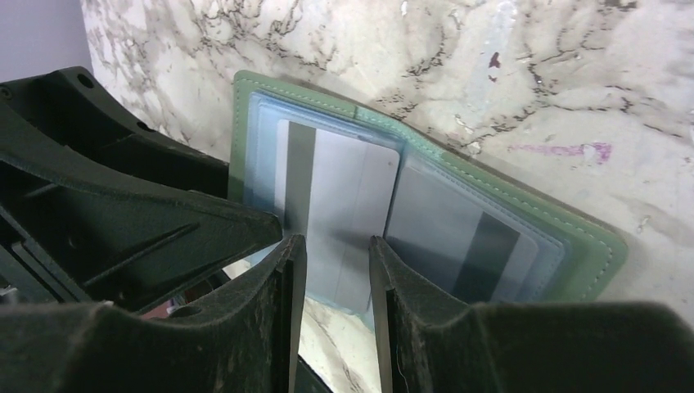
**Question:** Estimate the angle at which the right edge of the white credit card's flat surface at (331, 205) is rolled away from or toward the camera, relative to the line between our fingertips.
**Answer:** 23° toward

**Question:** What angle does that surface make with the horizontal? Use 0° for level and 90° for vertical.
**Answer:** 21°

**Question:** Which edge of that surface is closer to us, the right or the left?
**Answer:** right

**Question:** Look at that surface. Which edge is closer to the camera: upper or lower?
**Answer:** upper

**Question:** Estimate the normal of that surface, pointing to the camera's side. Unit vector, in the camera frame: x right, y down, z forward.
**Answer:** (-0.41, 0.37, -0.83)

